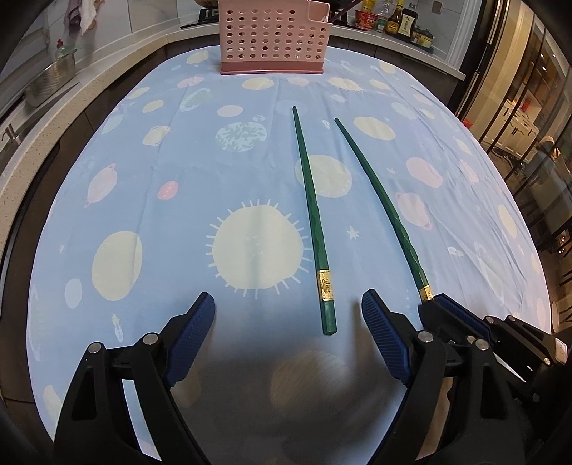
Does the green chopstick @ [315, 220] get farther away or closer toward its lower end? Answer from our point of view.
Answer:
closer
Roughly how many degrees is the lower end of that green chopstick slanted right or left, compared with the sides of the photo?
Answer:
9 degrees right
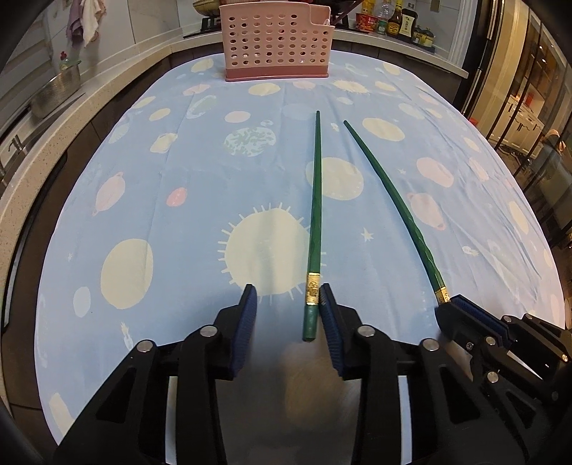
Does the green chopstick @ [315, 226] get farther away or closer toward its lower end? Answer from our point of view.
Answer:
closer
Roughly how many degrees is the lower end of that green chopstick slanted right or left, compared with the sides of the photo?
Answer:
2 degrees left
